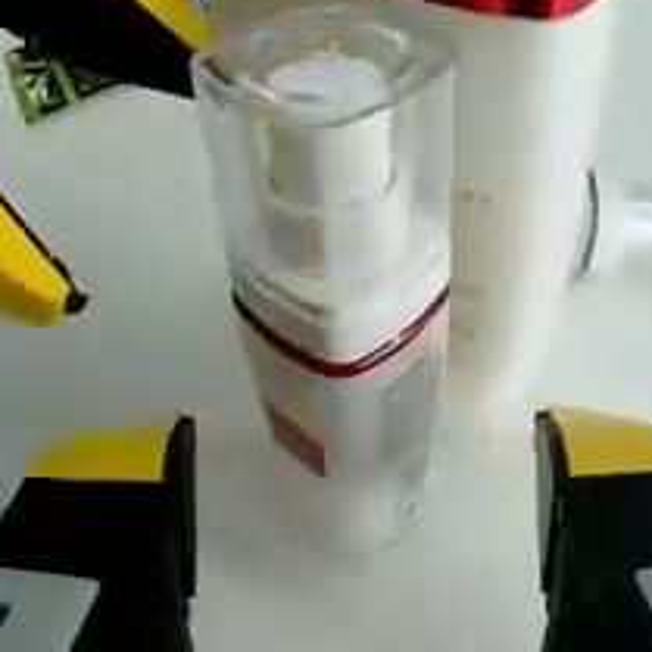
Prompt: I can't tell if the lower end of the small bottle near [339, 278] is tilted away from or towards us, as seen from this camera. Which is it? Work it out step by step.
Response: Ends: lower [363, 544]; upper [319, 8]
Axis, upper to lower (right, down, forward): (0.07, 0.72, 0.69)
Result: Away.

